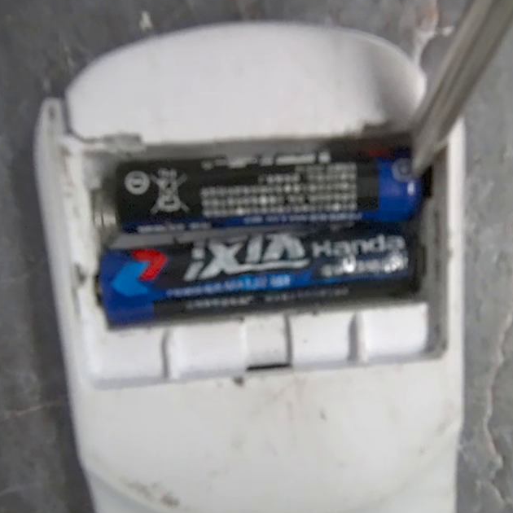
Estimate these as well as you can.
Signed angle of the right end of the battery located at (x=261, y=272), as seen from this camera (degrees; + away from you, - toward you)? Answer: 2
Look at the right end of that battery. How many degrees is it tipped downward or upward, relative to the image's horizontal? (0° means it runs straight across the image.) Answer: Up by 7°.
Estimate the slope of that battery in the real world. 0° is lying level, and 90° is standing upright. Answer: 6°.
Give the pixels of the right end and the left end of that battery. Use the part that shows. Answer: (x=420, y=252) and (x=99, y=293)
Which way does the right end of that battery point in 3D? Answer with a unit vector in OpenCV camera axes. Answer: [0.99, -0.12, 0.03]
